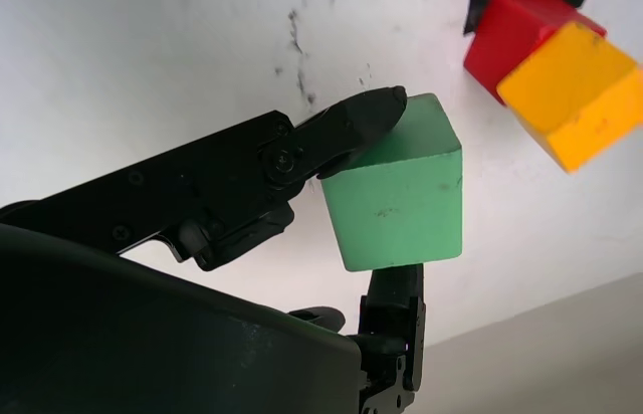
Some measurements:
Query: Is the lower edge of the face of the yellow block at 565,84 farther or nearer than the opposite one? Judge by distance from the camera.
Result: nearer
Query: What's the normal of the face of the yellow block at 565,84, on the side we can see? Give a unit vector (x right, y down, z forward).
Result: x=-0.70, y=-0.32, z=-0.64
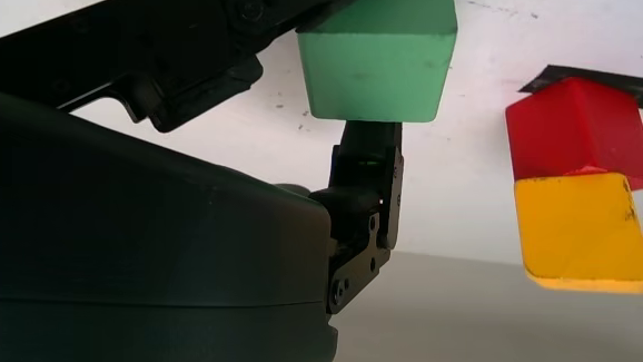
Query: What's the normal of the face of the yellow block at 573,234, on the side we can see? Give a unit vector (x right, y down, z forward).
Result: x=-0.53, y=-0.29, z=-0.80
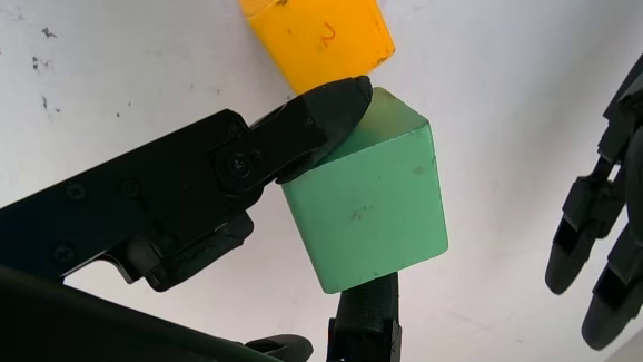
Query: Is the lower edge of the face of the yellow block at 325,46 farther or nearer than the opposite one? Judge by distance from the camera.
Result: farther
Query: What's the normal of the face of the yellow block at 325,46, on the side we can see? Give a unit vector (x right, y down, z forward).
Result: x=0.27, y=0.58, z=-0.77
